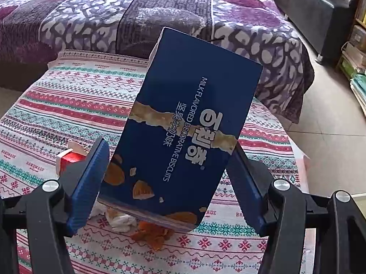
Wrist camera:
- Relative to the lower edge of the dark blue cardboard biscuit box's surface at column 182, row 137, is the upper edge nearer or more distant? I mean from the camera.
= Nearer
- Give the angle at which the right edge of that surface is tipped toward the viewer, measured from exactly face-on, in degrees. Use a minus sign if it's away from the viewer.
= -2
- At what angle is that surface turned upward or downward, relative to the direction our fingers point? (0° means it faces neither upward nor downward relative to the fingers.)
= 20 deg up
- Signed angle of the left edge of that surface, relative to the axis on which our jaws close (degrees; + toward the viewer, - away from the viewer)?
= -3
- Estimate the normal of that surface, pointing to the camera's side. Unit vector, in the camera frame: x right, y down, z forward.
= [0.04, 0.15, -0.99]
